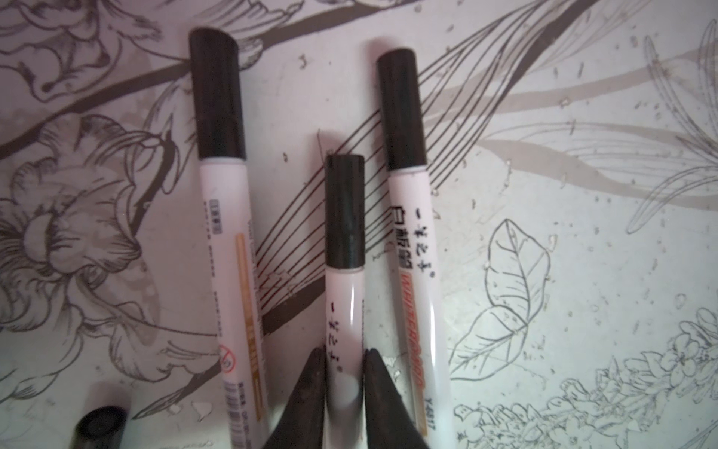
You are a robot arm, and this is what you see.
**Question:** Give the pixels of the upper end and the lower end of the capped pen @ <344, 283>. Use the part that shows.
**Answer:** <342, 153> and <346, 448>

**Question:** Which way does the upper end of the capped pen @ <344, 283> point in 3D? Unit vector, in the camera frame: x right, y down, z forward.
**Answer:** x=-0.01, y=-1.00, z=-0.08

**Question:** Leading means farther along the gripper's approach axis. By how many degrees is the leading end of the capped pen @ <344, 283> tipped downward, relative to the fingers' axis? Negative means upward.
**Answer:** -67

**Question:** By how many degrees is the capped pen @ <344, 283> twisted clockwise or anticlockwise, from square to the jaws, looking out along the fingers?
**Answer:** 1 degree anticlockwise

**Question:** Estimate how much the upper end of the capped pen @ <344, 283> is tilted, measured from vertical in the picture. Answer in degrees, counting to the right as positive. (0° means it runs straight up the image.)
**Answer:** -1

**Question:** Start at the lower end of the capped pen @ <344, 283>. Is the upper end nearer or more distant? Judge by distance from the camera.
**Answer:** nearer

